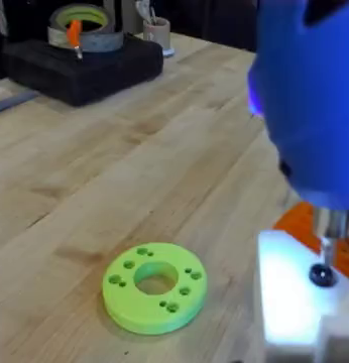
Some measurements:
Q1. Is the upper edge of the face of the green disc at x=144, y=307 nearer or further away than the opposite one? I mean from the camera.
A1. Further away.

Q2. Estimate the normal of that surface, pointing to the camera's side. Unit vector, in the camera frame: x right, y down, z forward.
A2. (0.02, -0.79, -0.61)

